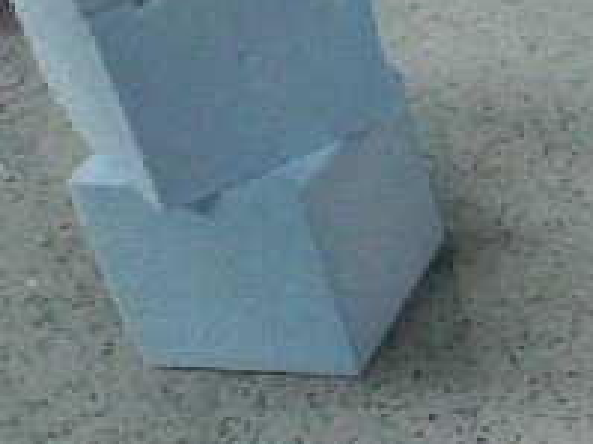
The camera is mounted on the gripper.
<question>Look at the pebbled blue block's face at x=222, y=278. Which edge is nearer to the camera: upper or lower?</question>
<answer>upper</answer>
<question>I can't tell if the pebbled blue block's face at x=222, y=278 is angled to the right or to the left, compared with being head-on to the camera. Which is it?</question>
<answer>left</answer>
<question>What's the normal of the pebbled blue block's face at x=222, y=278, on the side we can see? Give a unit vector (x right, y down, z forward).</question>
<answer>x=-0.44, y=0.58, z=-0.68</answer>
